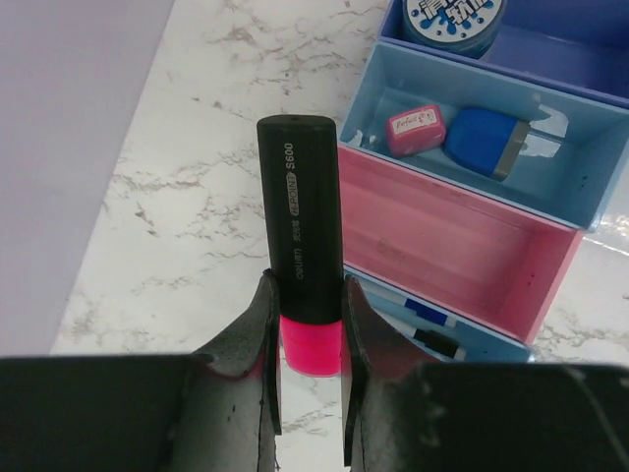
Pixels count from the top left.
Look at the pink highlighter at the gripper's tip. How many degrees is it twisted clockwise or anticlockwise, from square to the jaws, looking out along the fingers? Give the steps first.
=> Ends: upper (294,114); lower (315,377)
Axis, lower to upper (right, down, forward): x=-0.06, y=-0.90, z=-0.43
Fingers: x=0.01, y=-0.77, z=0.64
Result: 3 deg anticlockwise
